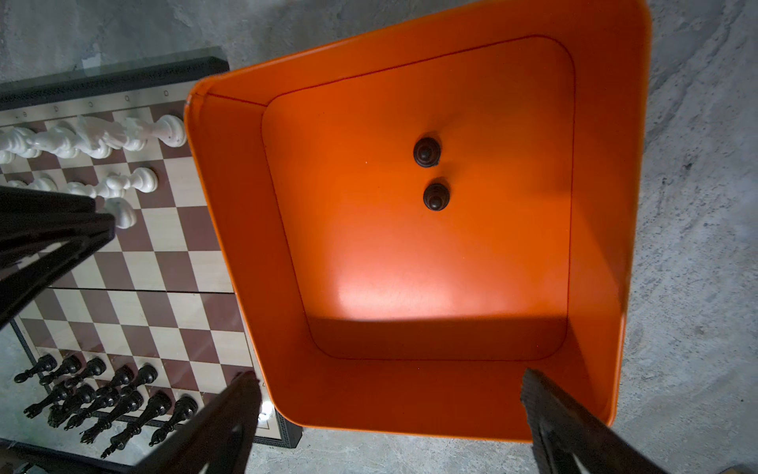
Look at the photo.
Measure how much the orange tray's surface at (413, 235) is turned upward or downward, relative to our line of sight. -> 18° downward.
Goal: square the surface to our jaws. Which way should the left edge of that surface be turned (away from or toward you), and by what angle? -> Turn it 11° toward me.
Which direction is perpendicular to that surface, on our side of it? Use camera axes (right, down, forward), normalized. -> [-0.22, 0.31, -0.93]
